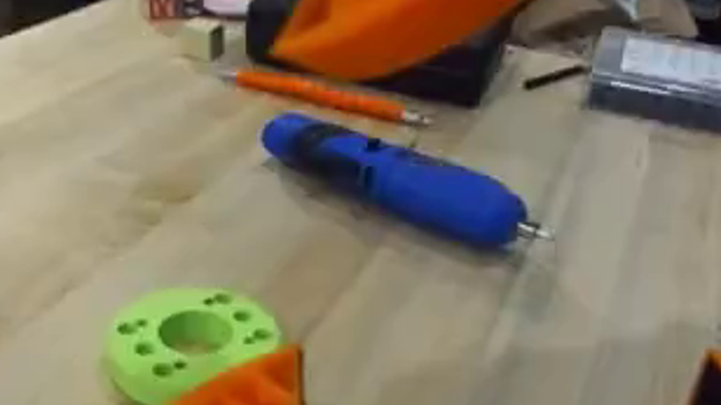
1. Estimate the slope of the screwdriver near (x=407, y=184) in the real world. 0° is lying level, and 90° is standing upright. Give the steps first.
Ends: right (x=551, y=241); left (x=264, y=127)
Axis, left to right (right, down, forward): [0.81, 0.34, -0.48]
Up: [0.11, -0.89, -0.45]
Result: 1°.
